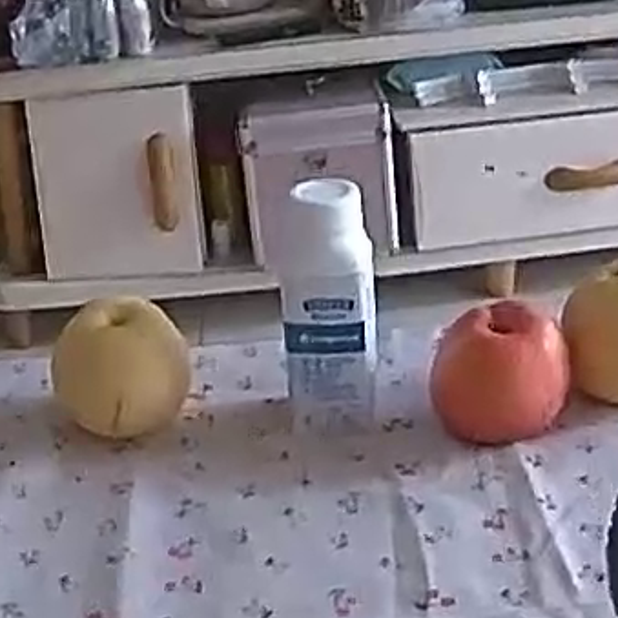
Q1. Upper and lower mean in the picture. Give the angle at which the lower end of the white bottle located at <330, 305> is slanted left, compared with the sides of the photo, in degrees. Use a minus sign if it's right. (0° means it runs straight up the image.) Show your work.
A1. Ends: lower <336, 431>; upper <322, 179>
Result: -3

